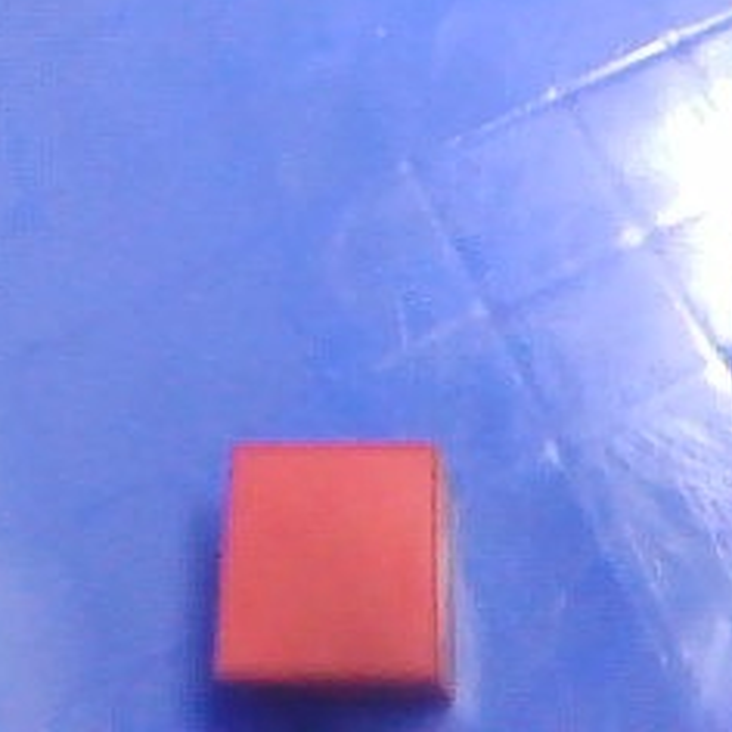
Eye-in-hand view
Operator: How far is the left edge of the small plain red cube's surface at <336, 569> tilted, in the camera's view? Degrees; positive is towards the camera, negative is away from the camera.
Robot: -7
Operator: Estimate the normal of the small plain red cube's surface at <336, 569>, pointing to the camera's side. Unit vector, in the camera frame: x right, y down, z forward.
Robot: [-0.10, -0.22, -0.97]
